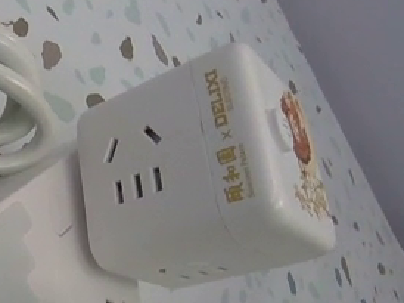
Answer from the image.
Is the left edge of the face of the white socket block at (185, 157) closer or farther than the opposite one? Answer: farther
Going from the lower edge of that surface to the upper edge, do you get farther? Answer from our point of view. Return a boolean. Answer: true
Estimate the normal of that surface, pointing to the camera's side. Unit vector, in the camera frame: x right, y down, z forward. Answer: [-0.41, -0.31, -0.86]
